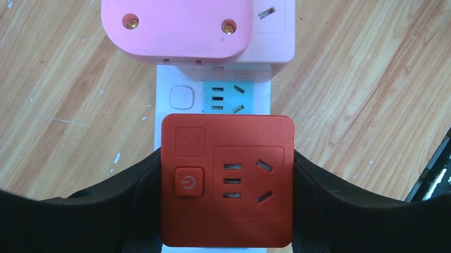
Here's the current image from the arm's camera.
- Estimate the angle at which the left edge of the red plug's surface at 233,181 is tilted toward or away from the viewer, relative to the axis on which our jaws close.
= Toward by 1°
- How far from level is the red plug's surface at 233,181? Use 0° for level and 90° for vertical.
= 1°
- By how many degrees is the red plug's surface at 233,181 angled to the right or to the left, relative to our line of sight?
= Right by 2°
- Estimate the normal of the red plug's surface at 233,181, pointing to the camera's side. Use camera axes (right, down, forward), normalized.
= x=0.00, y=0.04, z=-1.00
